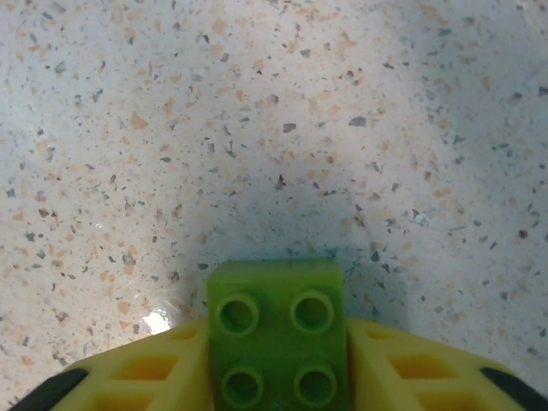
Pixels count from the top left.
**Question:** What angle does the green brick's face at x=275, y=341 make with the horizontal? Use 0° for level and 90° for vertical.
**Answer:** 3°

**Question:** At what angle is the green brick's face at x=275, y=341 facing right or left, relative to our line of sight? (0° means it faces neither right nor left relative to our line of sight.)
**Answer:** 2° left

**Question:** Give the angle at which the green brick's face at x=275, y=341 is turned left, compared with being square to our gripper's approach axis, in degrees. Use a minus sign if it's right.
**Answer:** 1

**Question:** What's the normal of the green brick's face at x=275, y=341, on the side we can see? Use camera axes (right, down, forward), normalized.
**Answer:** x=-0.03, y=-0.01, z=-1.00

